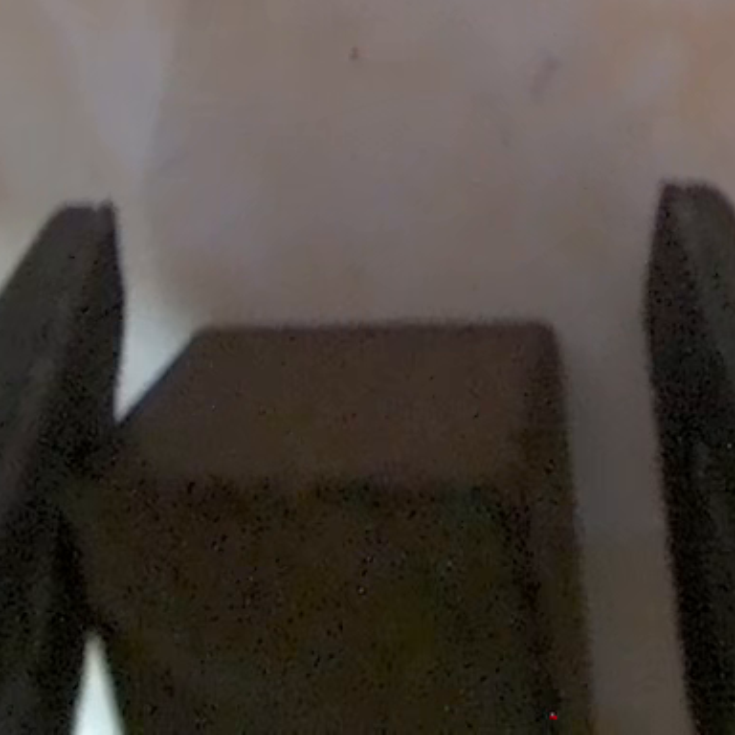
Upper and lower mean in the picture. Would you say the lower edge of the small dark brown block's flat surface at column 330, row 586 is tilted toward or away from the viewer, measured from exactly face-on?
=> Away from the viewer.
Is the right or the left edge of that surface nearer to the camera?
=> The right edge.
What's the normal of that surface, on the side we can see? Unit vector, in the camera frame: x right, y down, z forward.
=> x=-0.12, y=0.58, z=-0.81
